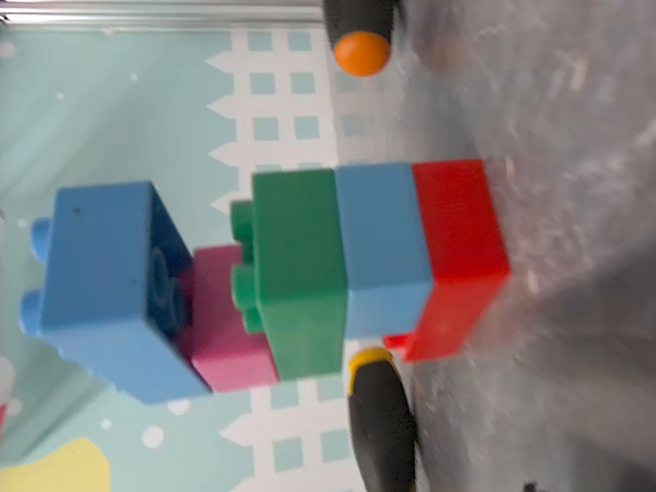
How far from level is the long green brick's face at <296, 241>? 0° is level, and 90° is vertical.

88 degrees

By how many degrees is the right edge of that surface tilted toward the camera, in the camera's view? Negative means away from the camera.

5

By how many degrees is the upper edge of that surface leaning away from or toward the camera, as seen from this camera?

away by 26 degrees

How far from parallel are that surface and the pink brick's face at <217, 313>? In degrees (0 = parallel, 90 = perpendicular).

2 degrees

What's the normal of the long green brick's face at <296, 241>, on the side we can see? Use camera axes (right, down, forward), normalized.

[-0.03, -0.43, -0.90]

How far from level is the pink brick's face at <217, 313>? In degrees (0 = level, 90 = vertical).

88 degrees

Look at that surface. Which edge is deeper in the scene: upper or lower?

upper

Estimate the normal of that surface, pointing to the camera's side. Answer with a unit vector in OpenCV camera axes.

[-0.03, -0.39, -0.92]

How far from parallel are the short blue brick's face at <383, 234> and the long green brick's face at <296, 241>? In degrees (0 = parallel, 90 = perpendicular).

2 degrees

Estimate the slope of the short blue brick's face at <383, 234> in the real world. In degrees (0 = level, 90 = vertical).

90 degrees

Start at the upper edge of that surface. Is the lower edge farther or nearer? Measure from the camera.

nearer

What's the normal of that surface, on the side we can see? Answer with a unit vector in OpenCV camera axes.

[0.00, -0.44, -0.90]

